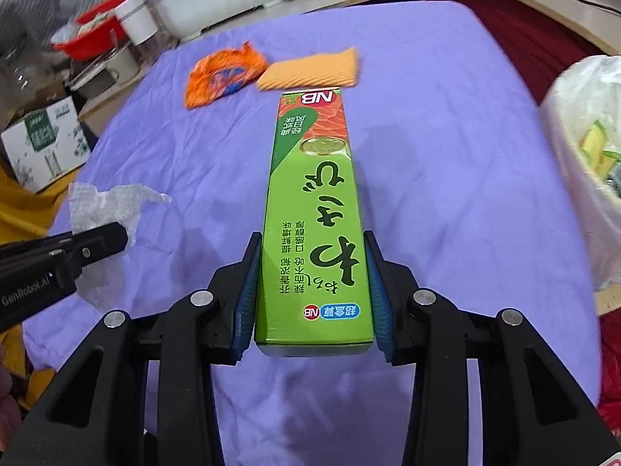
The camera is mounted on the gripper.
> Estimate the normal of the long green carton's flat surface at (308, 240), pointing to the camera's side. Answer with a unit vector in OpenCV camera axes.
(-0.09, -0.54, -0.84)
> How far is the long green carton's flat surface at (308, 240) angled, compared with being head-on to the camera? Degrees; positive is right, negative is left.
-7
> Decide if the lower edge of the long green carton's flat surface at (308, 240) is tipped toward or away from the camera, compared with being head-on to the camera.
Toward the camera.
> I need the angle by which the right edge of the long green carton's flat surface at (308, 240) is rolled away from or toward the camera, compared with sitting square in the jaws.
5° toward the camera.
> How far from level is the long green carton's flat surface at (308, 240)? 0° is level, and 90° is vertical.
10°.
